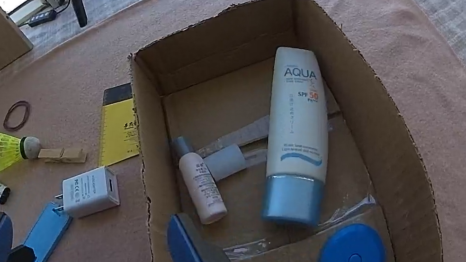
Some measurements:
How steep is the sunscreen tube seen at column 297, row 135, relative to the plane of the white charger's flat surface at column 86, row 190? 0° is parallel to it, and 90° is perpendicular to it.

3 degrees.

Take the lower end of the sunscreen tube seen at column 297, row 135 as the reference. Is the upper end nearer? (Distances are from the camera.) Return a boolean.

False

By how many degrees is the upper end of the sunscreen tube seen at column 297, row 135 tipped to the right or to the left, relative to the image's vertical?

3 degrees right.

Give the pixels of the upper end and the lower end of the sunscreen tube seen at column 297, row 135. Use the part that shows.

column 295, row 47 and column 287, row 222

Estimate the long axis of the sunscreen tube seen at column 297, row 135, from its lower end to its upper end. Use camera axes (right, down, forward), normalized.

x=0.14, y=-0.89, z=0.44

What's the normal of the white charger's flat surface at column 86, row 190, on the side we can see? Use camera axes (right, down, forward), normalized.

x=-0.14, y=-0.49, z=-0.86

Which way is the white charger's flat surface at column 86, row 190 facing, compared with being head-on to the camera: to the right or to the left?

Left.

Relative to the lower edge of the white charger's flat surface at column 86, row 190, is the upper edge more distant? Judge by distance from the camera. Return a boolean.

True

